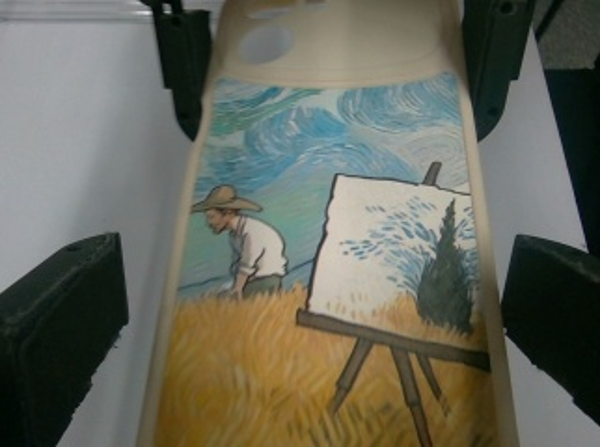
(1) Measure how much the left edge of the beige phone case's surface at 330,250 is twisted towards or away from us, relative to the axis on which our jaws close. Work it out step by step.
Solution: Normal (right, down, forward): (-0.03, -0.41, -0.91)
Line between the fingertips: (1.00, 0.00, 0.05)
Result: 4 degrees away from us
